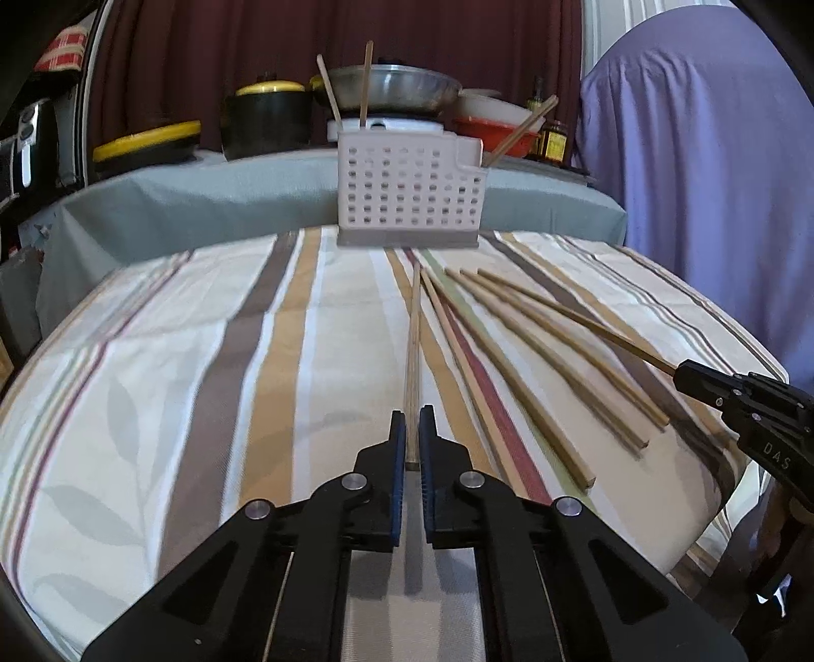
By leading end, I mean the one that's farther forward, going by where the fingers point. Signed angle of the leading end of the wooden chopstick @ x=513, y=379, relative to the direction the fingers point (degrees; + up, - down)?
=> 20
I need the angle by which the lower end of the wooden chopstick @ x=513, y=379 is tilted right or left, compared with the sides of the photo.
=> 38° right
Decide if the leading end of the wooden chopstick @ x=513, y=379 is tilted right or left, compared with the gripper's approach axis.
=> Left
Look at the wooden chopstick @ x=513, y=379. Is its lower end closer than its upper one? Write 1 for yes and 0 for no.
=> 1
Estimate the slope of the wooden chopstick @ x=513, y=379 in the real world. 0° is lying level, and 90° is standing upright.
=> 2°
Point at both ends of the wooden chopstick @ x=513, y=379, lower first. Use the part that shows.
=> x=591, y=486 and x=428, y=275
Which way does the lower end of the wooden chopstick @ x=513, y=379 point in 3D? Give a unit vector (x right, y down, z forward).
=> [0.26, 0.52, -0.81]
